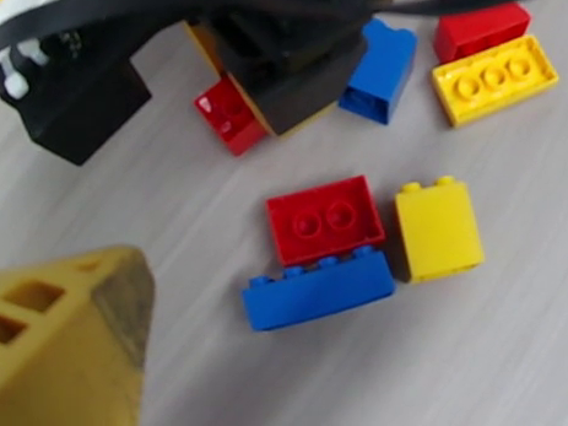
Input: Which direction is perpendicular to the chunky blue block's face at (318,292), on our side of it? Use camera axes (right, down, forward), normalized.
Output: [-0.15, -0.18, -0.97]
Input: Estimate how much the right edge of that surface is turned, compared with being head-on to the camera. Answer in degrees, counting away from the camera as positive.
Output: -5
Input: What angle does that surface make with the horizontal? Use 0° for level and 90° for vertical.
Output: 2°.
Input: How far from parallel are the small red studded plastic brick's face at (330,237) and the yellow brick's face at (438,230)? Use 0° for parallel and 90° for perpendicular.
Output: 4°.
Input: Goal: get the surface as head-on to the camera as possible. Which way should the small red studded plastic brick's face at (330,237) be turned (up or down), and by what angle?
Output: Turn it down by 14°.
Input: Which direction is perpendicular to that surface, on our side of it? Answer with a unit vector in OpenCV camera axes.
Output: [-0.16, -0.29, -0.94]
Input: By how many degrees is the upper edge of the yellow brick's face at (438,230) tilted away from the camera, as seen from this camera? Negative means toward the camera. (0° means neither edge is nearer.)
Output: 11
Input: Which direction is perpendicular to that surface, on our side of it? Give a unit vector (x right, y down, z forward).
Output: [-0.17, -0.22, -0.96]
